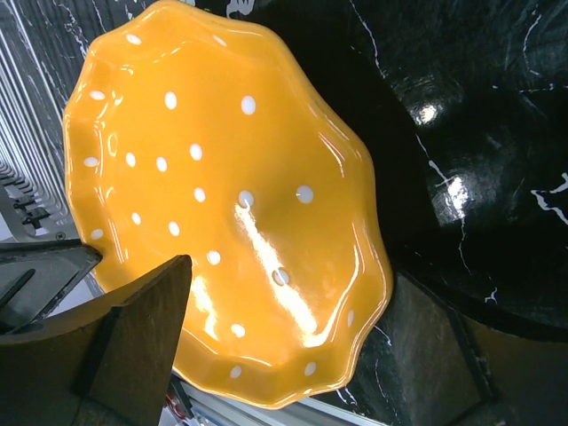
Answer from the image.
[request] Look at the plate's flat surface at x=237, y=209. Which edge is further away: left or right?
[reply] left
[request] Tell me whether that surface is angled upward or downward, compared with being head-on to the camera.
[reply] down
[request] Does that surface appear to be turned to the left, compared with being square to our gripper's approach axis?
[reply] yes
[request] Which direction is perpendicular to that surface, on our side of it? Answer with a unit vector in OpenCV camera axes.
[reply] [-0.56, 0.30, -0.77]
